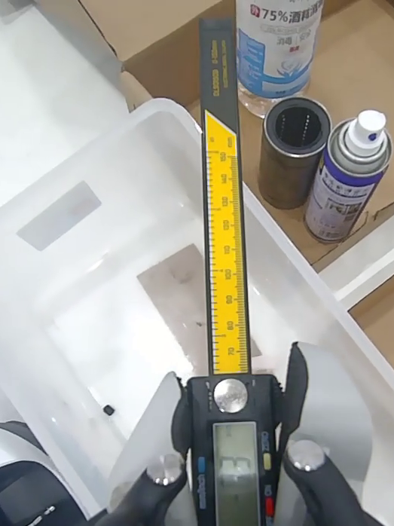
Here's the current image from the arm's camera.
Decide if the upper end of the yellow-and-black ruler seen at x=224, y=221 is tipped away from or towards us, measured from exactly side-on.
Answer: away
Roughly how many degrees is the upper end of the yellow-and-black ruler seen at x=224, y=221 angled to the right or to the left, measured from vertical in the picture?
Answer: left by 2°
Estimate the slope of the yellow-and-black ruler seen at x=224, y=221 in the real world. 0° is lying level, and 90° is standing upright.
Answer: 3°
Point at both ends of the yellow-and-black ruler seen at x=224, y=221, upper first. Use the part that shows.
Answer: x=218, y=18 and x=229, y=374
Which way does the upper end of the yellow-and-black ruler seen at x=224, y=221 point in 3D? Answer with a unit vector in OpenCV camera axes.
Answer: [-0.01, -0.90, 0.43]
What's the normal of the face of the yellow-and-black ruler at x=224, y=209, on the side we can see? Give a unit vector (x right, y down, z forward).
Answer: [-0.07, -0.43, -0.90]
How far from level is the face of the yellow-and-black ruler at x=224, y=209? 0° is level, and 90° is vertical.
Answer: 3°
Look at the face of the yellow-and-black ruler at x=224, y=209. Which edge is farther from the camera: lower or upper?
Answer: upper
